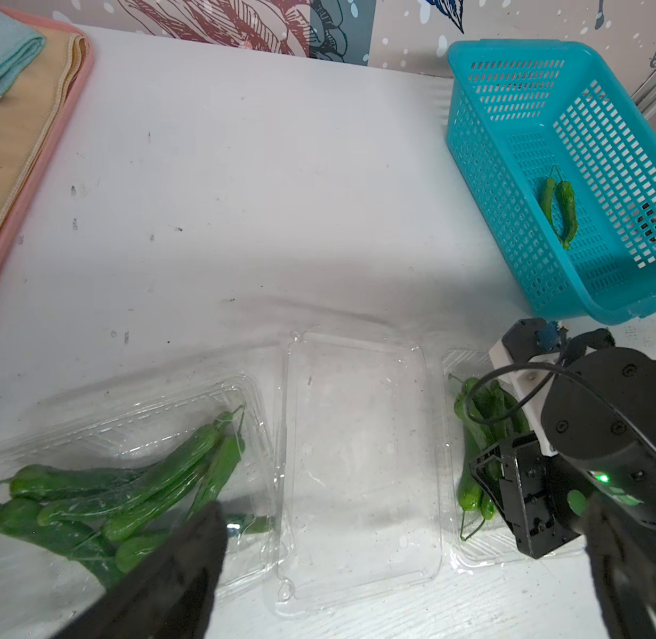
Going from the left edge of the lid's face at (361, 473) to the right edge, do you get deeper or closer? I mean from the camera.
Deeper.

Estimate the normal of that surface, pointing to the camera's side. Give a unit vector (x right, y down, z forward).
[0.10, -0.36, -0.93]

